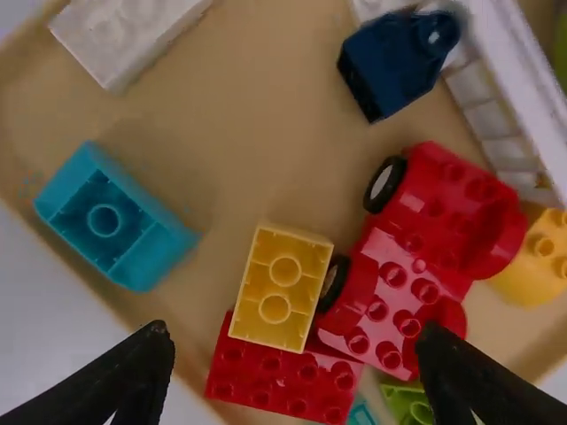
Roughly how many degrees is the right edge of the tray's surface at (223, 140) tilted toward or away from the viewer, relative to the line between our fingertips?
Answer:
away by 3 deg
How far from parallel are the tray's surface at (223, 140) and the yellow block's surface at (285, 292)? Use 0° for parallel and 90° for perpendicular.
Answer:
3 deg
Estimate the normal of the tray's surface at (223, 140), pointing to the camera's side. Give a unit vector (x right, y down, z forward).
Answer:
[0.02, 0.09, -1.00]
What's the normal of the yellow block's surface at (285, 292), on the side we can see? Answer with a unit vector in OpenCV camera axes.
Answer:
[-0.03, 0.07, -1.00]
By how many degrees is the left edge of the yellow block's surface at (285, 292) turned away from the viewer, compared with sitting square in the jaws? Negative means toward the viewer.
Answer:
0
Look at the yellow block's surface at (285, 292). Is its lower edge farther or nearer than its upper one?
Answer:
farther
